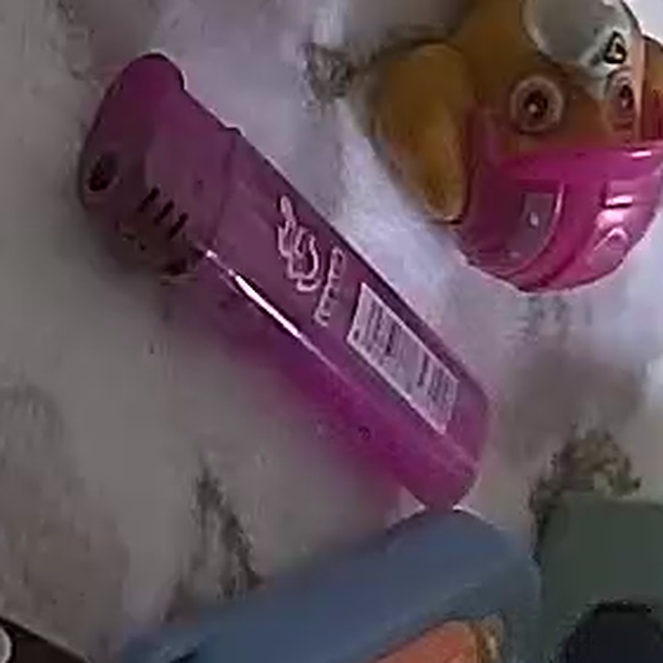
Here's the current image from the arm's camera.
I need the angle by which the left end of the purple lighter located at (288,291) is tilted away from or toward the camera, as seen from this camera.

40 degrees toward.

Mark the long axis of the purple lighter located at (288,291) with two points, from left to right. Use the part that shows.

(90,106) and (478,481)

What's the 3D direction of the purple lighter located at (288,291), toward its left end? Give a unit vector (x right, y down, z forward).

x=-0.55, y=-0.51, z=-0.66

